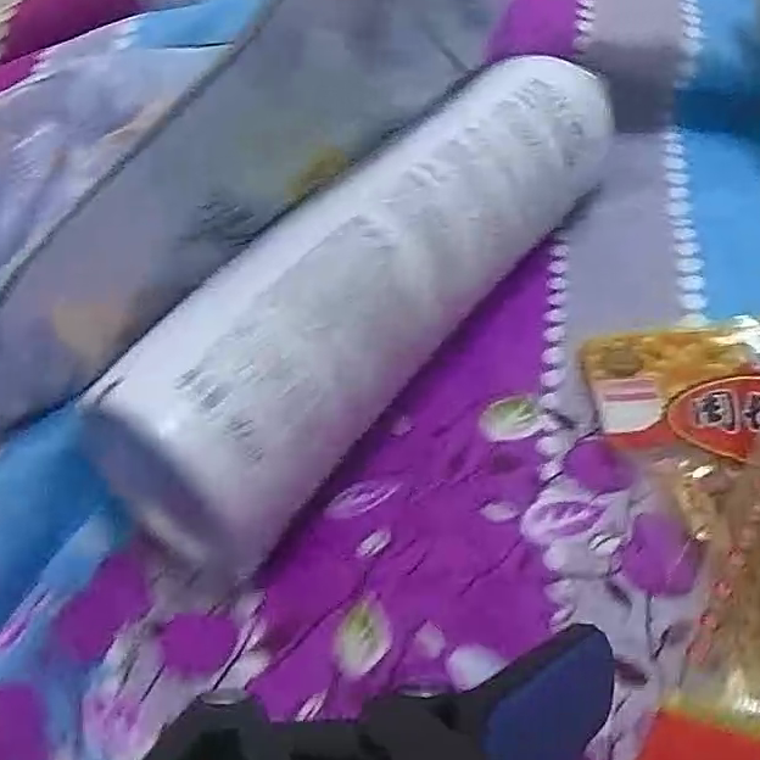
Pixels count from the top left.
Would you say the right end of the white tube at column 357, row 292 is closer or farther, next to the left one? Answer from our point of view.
Farther.

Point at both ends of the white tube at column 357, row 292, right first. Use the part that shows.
column 602, row 81 and column 143, row 530

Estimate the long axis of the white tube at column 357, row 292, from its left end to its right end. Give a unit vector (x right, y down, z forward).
x=0.58, y=-0.62, z=0.54

